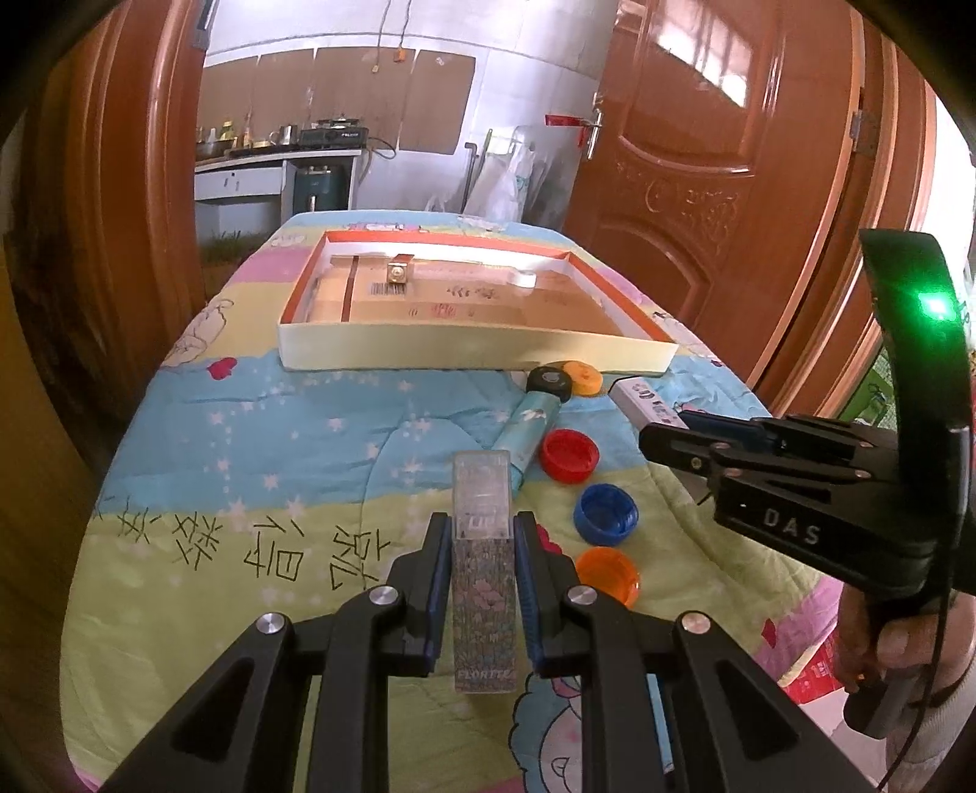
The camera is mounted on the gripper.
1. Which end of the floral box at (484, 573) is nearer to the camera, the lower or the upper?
lower
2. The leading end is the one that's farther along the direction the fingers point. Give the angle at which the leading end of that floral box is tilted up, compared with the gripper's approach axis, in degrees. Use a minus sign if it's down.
41
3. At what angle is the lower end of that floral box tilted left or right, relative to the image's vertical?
right by 1 deg
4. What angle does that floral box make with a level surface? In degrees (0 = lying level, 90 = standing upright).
13 deg
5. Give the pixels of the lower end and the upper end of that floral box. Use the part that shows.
(487, 694) and (481, 450)
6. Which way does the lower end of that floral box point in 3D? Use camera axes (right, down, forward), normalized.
(0.03, 0.78, -0.62)
